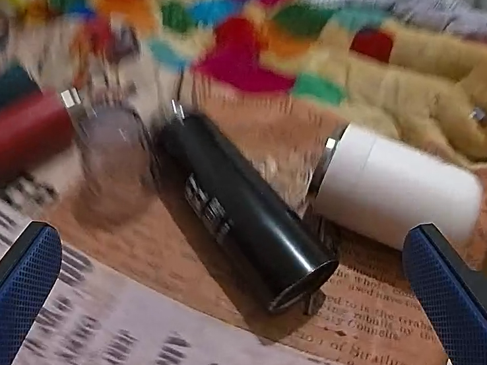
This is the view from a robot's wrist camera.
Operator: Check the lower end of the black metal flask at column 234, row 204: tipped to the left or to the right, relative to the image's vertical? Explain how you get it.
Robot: Ends: lower column 308, row 296; upper column 162, row 109
Result: Right
